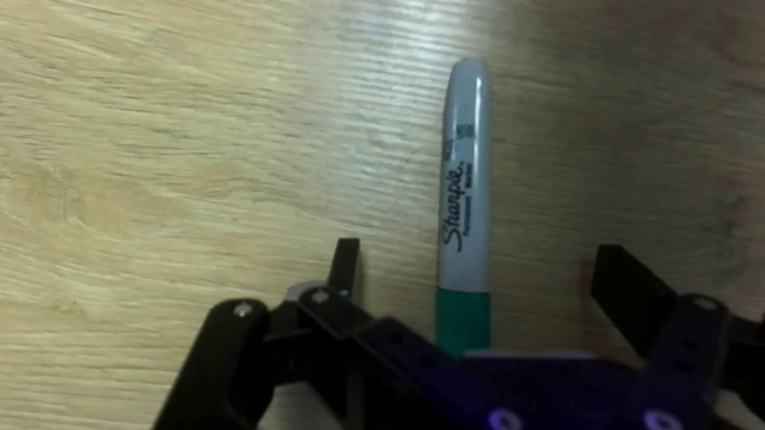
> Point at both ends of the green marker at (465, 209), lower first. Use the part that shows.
(458, 356) and (471, 59)
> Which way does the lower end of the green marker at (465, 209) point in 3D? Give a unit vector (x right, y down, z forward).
x=-0.05, y=1.00, z=-0.01
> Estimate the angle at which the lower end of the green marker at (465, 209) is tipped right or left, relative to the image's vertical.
3 deg left
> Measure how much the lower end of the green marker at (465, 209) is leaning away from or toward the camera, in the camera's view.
2 deg toward
